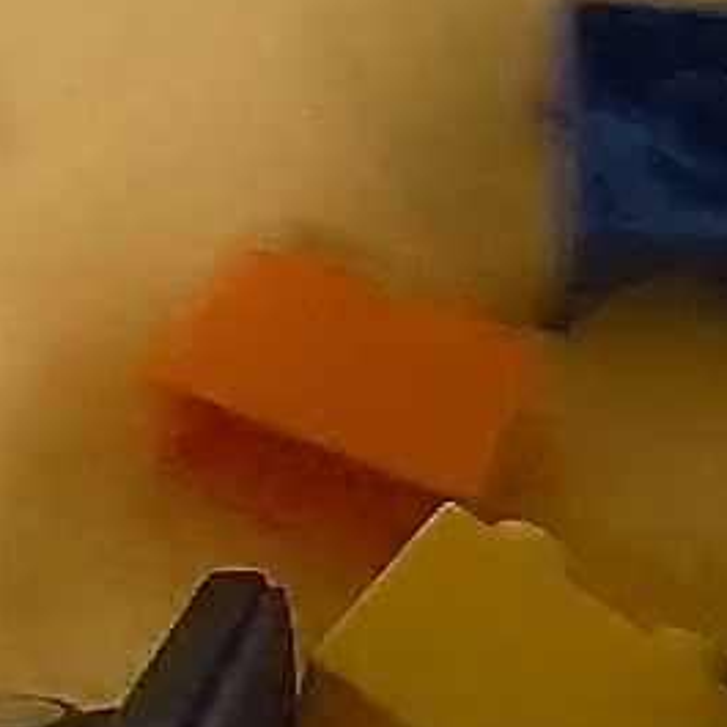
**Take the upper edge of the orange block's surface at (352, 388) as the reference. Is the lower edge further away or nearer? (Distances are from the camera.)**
nearer

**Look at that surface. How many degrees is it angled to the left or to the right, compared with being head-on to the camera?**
5 deg right

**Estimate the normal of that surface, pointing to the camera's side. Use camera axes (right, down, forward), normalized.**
(0.07, -0.56, -0.82)

